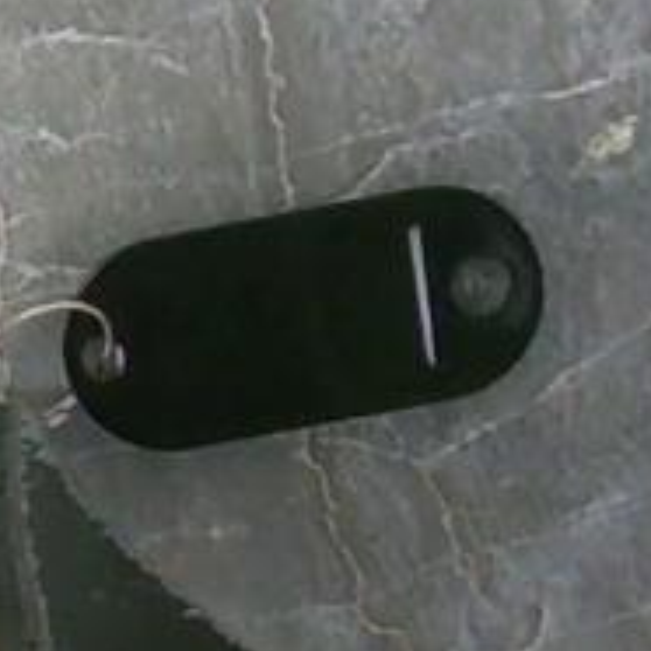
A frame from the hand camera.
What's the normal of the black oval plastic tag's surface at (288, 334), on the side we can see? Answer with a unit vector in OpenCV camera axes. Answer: [0.17, 0.26, -0.95]
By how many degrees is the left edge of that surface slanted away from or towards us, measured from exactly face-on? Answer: Towards us by 8 deg.
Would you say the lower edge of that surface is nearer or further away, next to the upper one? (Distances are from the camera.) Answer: Further away.
